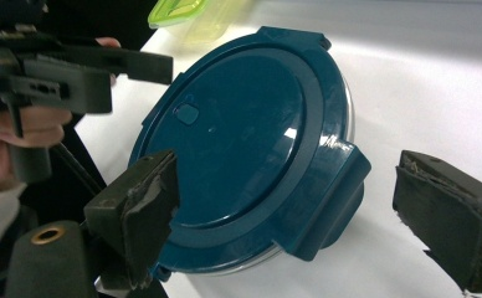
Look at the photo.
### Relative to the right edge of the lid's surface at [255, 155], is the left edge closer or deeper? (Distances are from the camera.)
deeper

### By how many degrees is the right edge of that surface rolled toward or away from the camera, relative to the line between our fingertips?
toward the camera by 30°

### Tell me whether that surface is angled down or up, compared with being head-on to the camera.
up

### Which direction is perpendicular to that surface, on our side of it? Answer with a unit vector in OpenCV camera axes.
x=-0.55, y=-0.42, z=-0.72

